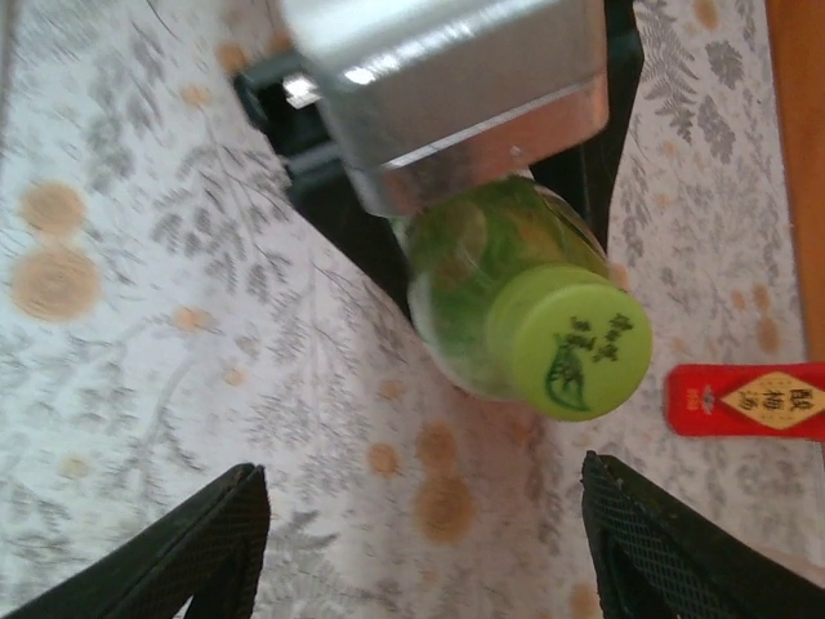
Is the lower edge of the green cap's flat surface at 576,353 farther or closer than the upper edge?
farther
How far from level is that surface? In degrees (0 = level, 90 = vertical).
30 degrees
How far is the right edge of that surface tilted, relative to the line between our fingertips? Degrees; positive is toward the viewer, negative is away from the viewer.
-6
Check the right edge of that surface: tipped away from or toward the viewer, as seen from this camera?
away
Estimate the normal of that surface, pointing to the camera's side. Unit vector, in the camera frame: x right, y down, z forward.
x=0.09, y=0.25, z=-0.96
